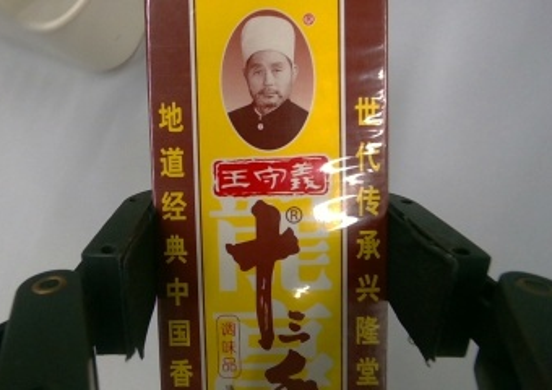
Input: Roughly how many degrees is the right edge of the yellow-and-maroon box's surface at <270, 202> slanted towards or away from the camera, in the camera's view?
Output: 5° away from the camera.
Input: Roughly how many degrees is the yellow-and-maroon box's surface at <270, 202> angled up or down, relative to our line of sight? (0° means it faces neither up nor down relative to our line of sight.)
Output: 5° down.
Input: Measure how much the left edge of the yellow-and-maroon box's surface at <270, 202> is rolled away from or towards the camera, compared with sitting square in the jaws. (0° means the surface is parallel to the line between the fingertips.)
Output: 2° away from the camera.
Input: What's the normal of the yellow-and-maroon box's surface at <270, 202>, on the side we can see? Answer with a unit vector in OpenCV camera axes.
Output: x=0.10, y=0.07, z=-0.99
